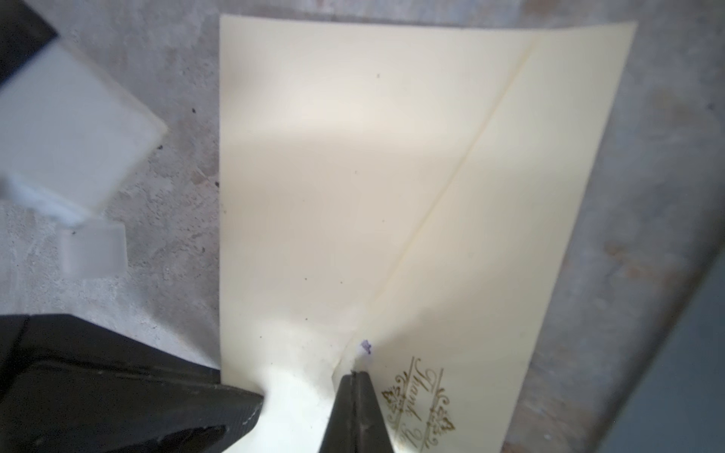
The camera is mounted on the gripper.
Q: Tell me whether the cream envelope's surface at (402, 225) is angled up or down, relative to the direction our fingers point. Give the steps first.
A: Normal (right, down, forward): x=-0.32, y=0.09, z=-0.94
Fingers: x=-0.06, y=-0.39, z=0.92
Result: up
